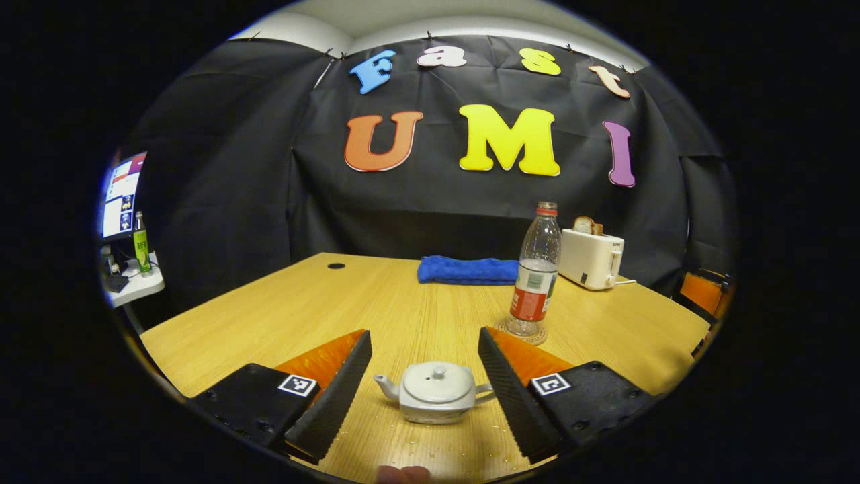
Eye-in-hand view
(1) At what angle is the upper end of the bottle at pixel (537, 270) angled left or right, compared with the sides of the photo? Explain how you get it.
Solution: Ends: upper (547, 202); lower (518, 337)
Result: 12° right
